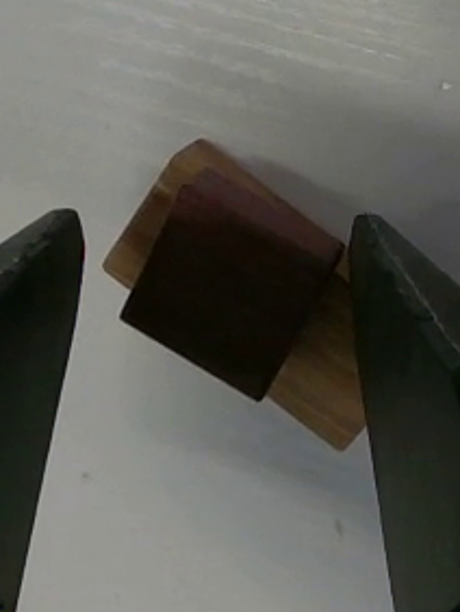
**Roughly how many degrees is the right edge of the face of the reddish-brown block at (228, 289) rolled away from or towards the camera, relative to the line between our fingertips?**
2 deg towards

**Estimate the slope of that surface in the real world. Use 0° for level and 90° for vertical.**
16 deg

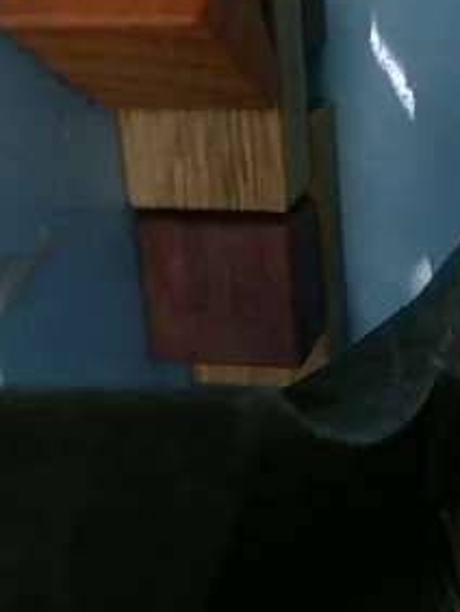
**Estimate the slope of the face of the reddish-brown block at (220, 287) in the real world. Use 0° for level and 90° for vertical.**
12 deg

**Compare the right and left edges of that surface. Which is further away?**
Left

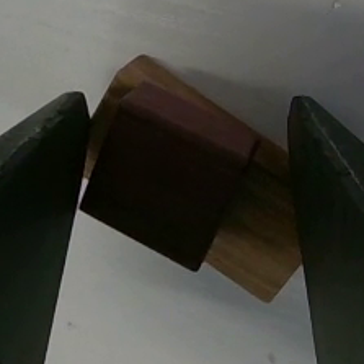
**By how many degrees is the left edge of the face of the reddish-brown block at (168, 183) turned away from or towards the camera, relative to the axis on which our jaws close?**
7 deg away

